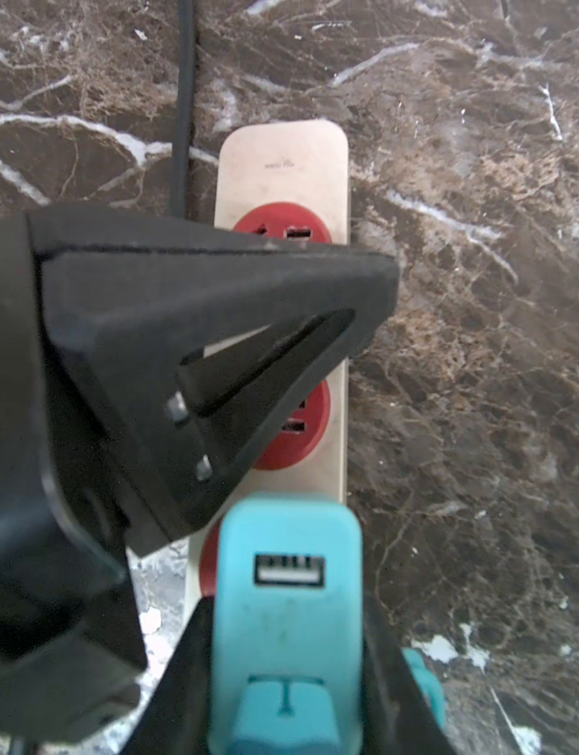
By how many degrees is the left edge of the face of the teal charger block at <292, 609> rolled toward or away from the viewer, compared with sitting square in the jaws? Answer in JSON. {"direction": "toward", "degrees": 1}
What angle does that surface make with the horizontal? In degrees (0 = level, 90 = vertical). 6 deg
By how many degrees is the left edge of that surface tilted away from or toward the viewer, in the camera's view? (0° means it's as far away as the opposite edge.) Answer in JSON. {"direction": "toward", "degrees": 2}
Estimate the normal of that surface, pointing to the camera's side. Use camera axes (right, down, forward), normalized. [0.02, -0.27, -0.96]
